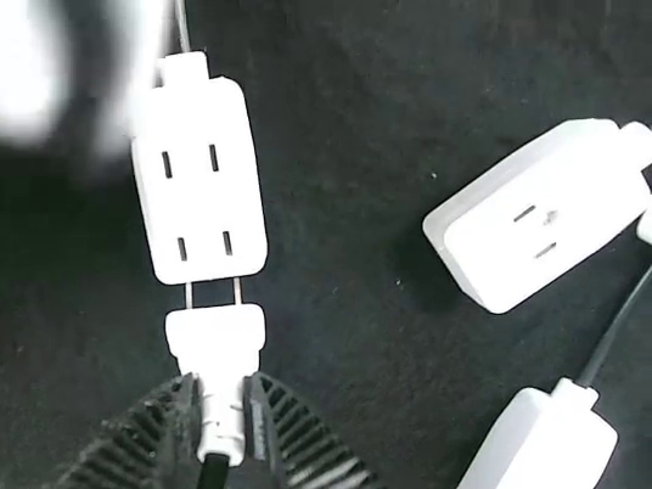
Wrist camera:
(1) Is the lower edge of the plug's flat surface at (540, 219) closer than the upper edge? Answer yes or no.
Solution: no
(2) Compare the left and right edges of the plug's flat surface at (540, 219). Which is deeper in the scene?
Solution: right
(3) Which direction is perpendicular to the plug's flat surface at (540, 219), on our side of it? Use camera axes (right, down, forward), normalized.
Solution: x=0.15, y=0.34, z=-0.93
